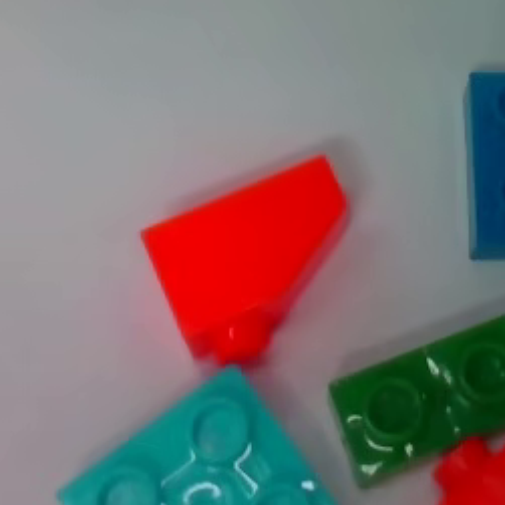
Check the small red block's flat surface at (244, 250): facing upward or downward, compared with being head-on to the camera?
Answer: up
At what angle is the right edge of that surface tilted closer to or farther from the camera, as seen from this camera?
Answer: closer by 2 deg
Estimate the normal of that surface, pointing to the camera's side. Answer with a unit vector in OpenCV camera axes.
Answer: (-0.03, -0.25, -0.97)
